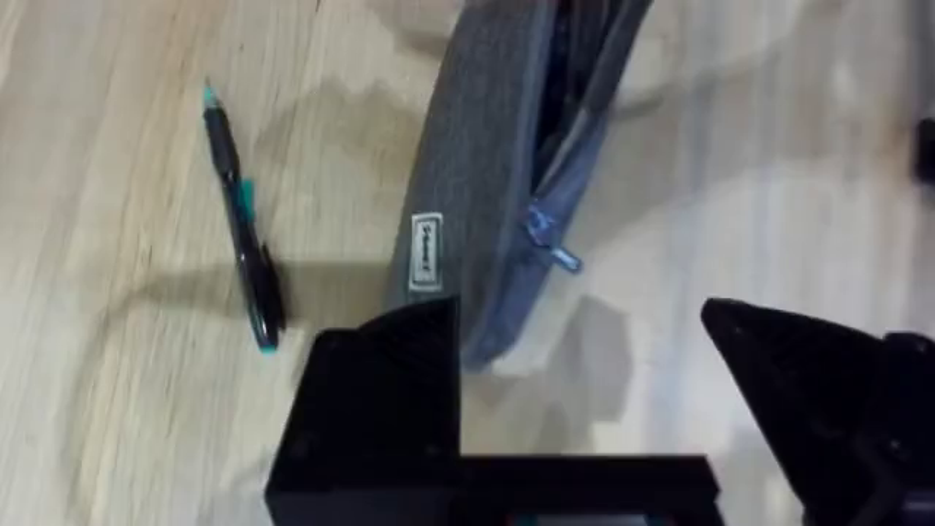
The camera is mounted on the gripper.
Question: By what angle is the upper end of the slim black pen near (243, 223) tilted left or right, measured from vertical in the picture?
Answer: 15° left.

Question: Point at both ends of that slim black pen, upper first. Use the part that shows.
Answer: (206, 85) and (276, 350)

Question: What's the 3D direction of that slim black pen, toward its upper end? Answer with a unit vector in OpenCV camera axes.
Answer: (-0.26, -0.97, 0.02)

